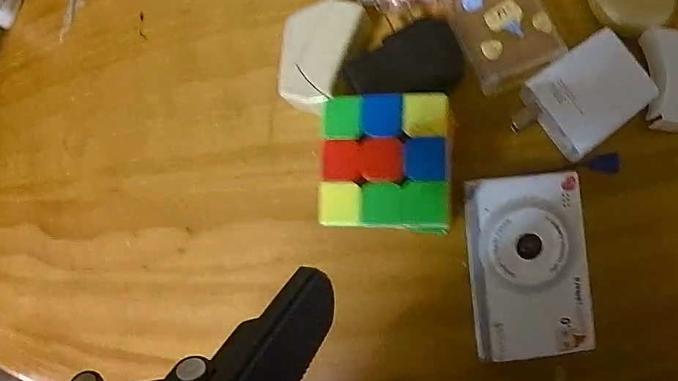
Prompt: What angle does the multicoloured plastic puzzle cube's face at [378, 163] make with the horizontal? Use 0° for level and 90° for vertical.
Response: 2°.

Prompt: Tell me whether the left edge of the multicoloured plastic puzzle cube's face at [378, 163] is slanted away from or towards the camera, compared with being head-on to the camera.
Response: Away.

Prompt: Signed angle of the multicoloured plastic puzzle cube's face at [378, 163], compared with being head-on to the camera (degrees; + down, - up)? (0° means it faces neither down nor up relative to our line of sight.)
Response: -9

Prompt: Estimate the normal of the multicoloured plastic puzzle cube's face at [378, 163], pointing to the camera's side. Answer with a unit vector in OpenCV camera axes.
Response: [-0.32, -0.10, -0.94]

